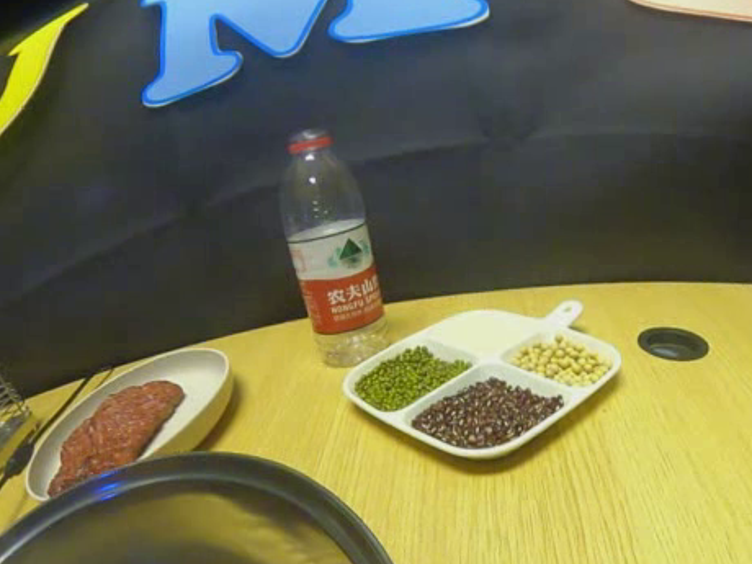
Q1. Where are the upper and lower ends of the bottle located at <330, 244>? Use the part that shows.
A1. <307, 129> and <358, 363>

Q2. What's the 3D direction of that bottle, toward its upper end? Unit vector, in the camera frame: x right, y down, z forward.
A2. [-0.19, -0.97, -0.16]

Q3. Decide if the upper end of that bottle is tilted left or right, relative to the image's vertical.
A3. Left.

